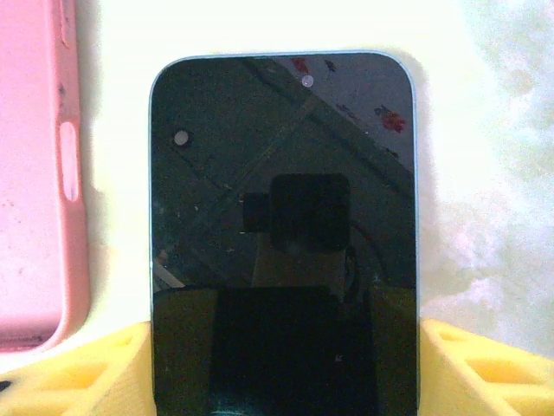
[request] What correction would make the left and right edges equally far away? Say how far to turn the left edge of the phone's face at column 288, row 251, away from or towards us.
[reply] turn it 1° towards us
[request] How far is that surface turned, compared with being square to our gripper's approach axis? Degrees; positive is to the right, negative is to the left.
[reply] -2
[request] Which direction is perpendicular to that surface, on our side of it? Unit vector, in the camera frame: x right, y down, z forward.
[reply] x=-0.05, y=-0.03, z=-1.00
